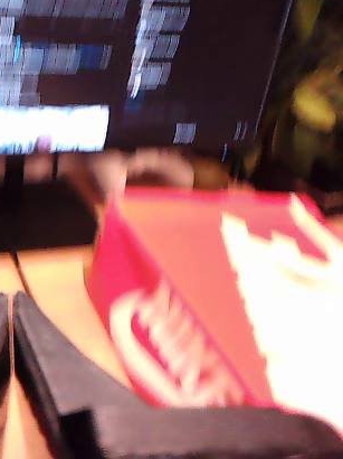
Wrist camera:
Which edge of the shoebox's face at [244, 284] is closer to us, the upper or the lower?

lower

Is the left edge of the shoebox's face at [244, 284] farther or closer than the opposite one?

closer

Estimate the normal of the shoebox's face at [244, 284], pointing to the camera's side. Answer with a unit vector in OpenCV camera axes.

x=0.30, y=-0.80, z=-0.53

